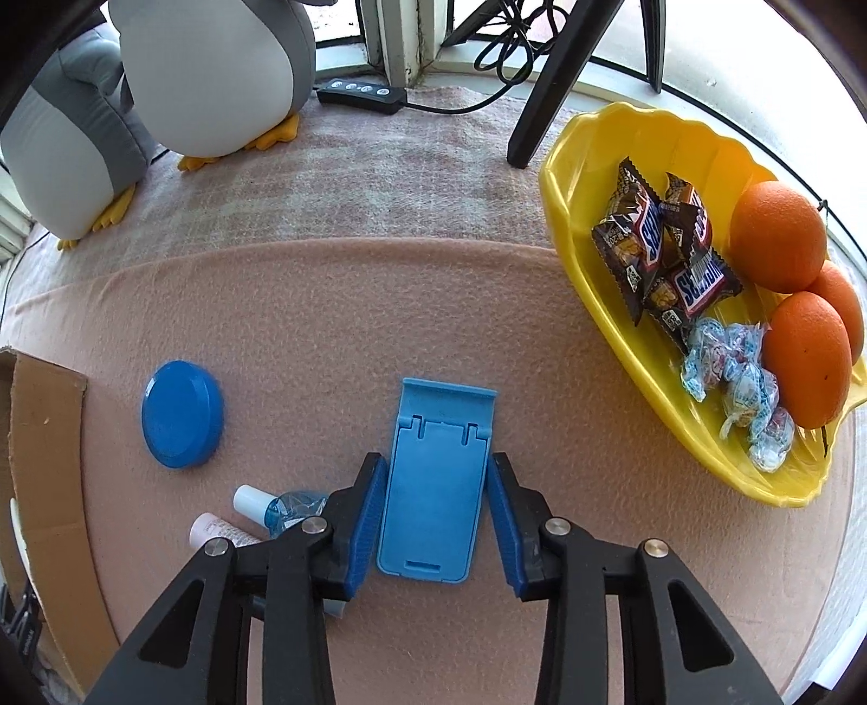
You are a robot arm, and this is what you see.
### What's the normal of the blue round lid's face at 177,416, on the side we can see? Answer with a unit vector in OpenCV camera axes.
[0.03, -0.25, -0.97]

